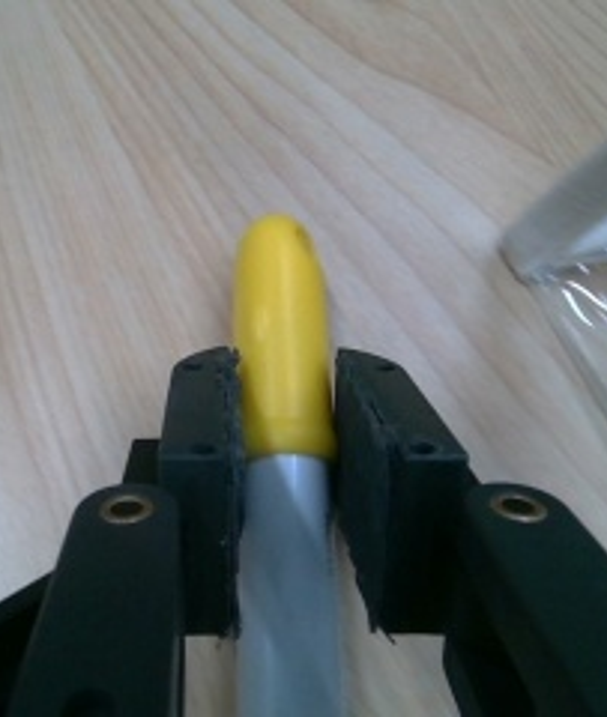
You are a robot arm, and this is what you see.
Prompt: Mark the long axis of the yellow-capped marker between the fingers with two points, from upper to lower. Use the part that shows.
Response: column 277, row 215 and column 287, row 460

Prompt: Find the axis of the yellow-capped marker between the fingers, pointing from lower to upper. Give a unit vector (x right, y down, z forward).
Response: (-0.05, -0.89, 0.46)

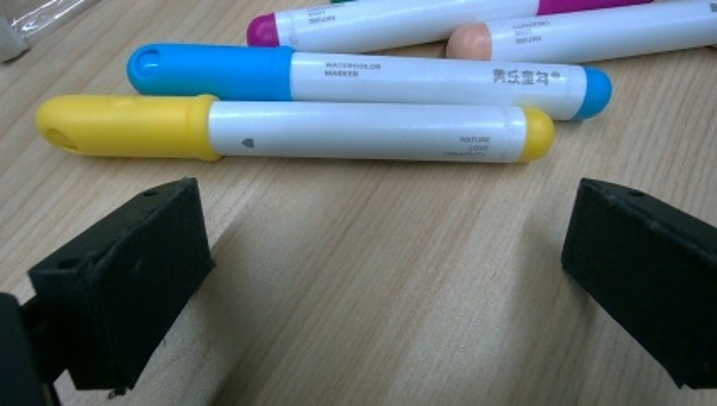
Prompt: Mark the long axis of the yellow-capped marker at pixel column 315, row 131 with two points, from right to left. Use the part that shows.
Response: column 553, row 138 and column 37, row 124

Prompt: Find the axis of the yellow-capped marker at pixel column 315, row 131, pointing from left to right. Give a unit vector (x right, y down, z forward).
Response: (1.00, 0.02, 0.02)

